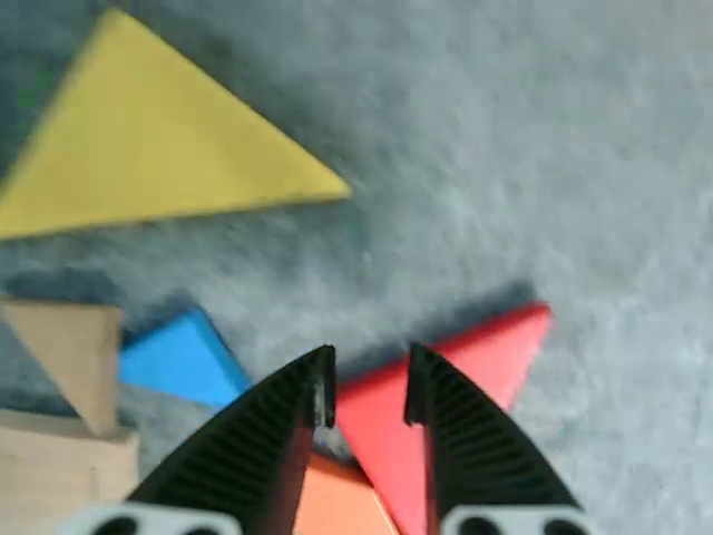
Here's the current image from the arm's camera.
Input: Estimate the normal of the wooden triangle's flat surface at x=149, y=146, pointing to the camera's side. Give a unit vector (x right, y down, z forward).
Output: x=-0.04, y=0.26, z=-0.97
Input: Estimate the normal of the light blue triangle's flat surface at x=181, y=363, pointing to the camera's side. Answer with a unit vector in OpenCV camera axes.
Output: x=-0.06, y=0.25, z=-0.97
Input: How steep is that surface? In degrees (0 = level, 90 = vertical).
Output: 2 degrees
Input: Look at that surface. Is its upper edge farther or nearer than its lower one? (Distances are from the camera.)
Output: nearer
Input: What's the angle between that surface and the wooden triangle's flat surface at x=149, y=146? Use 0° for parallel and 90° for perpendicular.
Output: 1 degree
